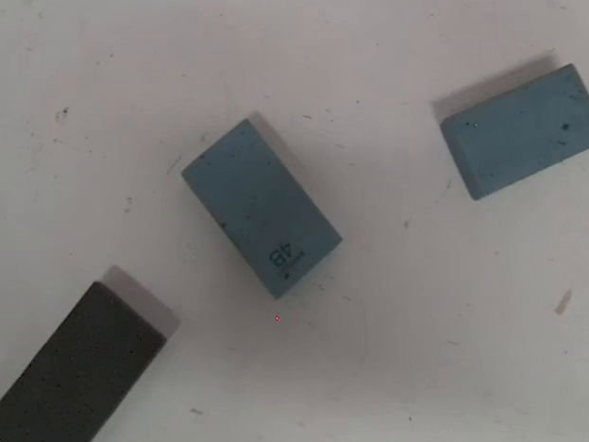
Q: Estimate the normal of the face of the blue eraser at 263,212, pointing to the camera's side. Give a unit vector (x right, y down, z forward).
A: [0.07, -0.16, -0.98]
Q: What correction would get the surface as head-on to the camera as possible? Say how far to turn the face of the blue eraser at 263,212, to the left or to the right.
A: turn it left by 2°
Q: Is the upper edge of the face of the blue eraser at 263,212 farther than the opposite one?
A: yes
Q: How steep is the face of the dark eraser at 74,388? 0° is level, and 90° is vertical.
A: 1°
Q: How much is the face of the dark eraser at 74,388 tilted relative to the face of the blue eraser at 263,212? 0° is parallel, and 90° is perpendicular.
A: 1°
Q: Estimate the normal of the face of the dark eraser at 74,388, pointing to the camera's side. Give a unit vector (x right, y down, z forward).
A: [0.09, -0.16, -0.98]
